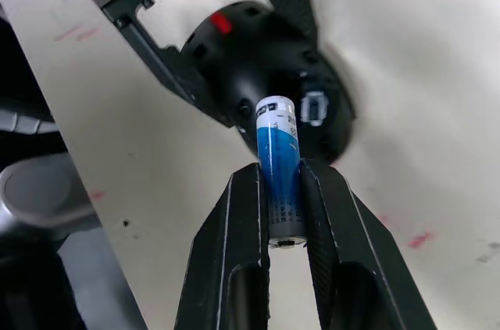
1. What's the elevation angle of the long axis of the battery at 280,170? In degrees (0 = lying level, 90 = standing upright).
23 degrees
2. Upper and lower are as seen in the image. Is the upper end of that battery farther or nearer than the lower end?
farther
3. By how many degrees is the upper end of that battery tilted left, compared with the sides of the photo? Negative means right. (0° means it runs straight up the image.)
6
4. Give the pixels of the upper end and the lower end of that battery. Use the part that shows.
272,96 and 288,247
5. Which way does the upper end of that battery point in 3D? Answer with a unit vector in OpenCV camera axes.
x=-0.02, y=-0.82, z=0.58
